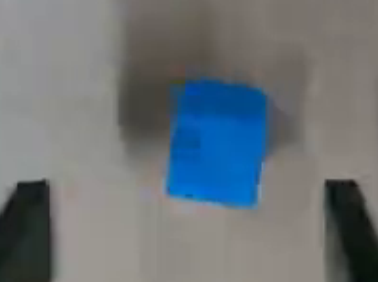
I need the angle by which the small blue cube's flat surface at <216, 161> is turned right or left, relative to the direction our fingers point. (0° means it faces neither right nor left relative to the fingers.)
1 degree right.
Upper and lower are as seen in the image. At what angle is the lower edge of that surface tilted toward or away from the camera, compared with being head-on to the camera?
12 degrees away.
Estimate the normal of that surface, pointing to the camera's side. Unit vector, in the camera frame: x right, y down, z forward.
x=-0.04, y=0.18, z=-0.98
